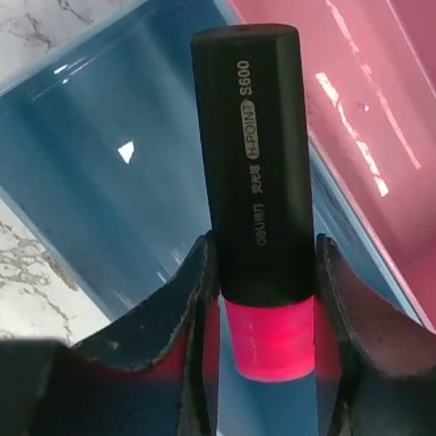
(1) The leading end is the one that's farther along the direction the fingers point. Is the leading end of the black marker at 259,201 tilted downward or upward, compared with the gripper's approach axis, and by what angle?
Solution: 57 degrees up.
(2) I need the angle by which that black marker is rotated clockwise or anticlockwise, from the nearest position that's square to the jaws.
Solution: 6 degrees anticlockwise.
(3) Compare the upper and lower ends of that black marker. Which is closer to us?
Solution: Upper.
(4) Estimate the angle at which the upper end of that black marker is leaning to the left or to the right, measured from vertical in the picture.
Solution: 6 degrees left.
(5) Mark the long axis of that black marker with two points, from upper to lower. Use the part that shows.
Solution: 241,25 and 278,380
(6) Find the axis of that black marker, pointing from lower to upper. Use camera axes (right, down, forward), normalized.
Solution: (-0.12, -0.93, -0.35)
